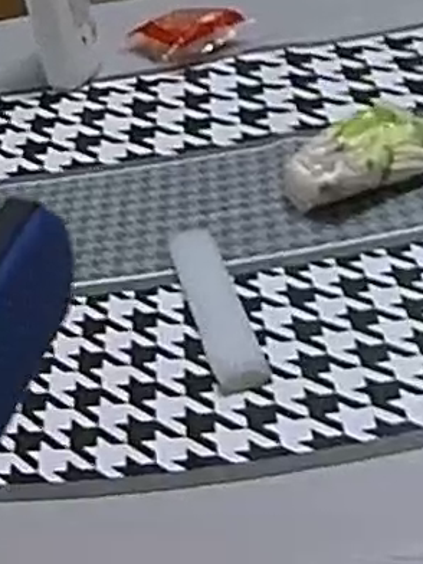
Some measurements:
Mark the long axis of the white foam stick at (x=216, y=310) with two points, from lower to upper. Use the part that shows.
(x=248, y=389) and (x=186, y=230)

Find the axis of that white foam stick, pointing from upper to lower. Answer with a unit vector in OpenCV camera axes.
x=0.21, y=0.57, z=-0.79

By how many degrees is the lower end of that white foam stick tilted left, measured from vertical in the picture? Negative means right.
-22

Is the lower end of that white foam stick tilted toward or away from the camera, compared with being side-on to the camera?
Toward.

